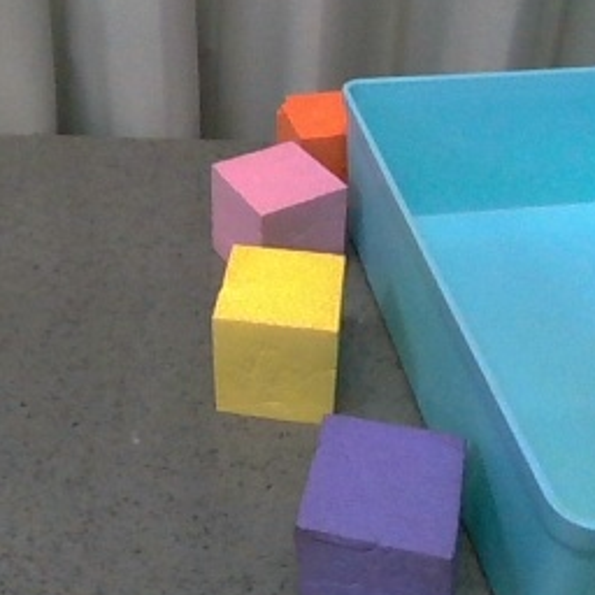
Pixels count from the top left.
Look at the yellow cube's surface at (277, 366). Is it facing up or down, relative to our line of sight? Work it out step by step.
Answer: Normal (right, down, forward): [-0.12, 0.66, -0.74]
Result: down
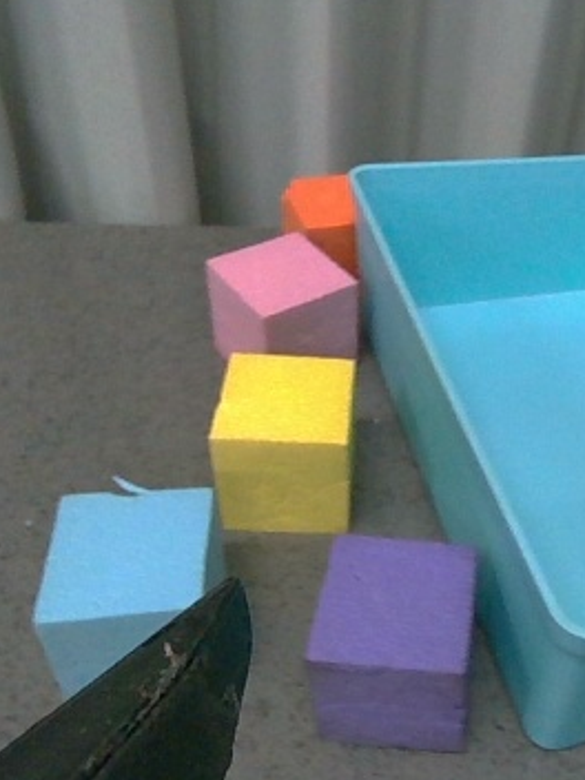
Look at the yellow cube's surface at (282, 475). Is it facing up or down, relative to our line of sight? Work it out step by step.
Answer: Normal (right, down, forward): [-0.13, 0.68, -0.72]
Result: down
